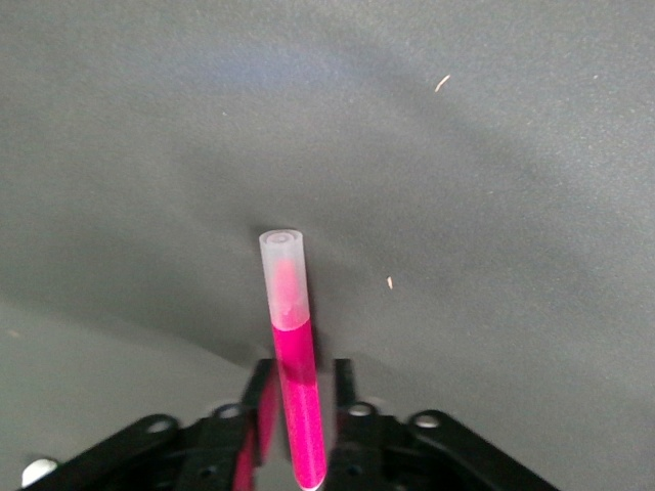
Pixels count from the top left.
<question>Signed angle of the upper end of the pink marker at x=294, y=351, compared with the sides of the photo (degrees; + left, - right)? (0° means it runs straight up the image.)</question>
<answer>7</answer>
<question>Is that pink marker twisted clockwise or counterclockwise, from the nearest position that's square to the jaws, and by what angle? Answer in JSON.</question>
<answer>{"direction": "counterclockwise", "degrees": 3}</answer>
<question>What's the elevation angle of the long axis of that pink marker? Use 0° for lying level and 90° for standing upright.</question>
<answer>5 degrees</answer>
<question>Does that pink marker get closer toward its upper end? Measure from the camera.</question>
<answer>yes</answer>
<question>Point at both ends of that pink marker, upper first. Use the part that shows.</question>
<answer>x=280, y=229 and x=311, y=490</answer>
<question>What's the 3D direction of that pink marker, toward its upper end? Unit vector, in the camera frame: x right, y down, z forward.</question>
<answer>(-0.07, -0.94, -0.32)</answer>
